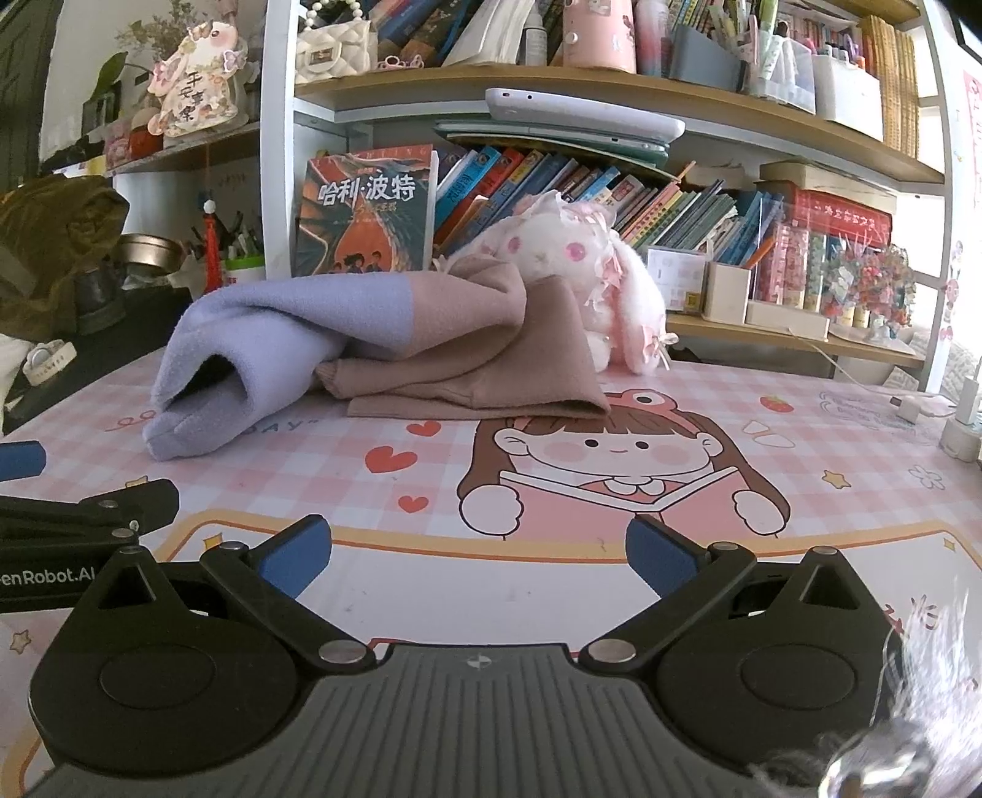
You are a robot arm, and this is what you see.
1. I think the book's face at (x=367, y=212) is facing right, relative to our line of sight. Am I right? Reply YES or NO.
NO
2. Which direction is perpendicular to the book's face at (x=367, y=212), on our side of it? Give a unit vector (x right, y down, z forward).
(-0.24, 0.13, -0.96)
